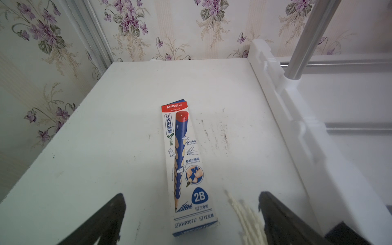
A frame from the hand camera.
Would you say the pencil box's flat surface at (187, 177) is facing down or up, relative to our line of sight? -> up
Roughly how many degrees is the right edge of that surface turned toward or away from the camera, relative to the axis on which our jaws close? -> 3 deg toward the camera
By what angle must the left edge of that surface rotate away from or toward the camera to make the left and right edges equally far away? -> turn it 6 deg toward the camera
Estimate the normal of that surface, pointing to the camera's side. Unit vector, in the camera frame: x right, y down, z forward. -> (-0.04, -0.65, -0.76)
